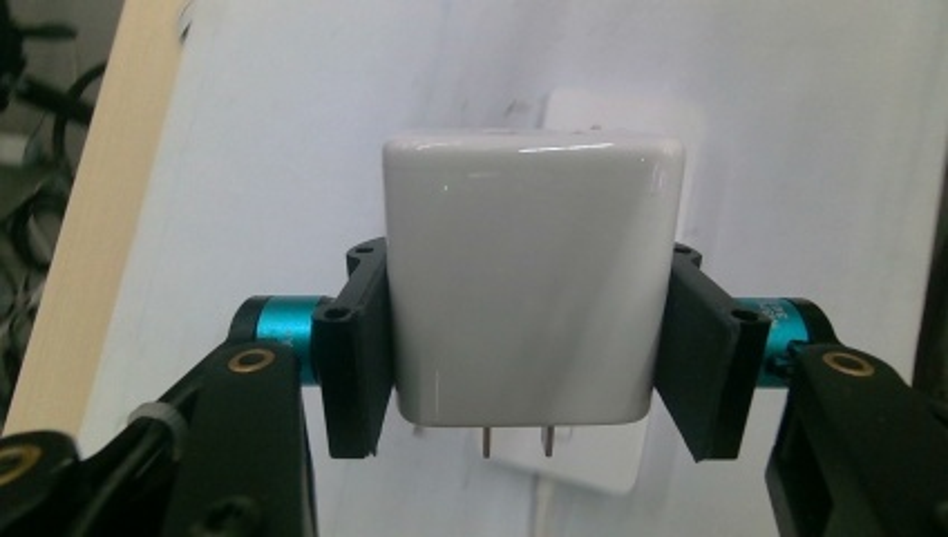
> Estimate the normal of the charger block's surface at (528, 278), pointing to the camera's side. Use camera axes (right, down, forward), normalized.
(-0.01, 0.30, -0.95)
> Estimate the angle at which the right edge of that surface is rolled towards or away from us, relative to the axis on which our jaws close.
towards by 1°
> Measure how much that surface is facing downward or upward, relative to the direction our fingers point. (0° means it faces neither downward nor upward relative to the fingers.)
0°
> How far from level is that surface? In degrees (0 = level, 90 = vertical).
27°
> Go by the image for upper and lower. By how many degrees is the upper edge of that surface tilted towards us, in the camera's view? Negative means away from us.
19
